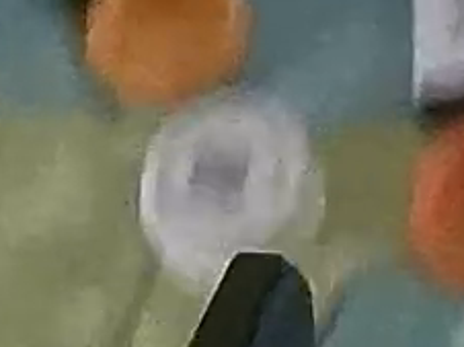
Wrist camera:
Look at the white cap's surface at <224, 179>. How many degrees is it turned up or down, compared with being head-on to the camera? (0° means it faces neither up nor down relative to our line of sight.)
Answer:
up by 32 deg
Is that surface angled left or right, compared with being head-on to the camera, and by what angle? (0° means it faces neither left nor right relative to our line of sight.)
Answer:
left by 23 deg
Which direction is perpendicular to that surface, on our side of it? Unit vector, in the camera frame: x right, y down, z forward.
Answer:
x=-0.33, y=-0.51, z=-0.80
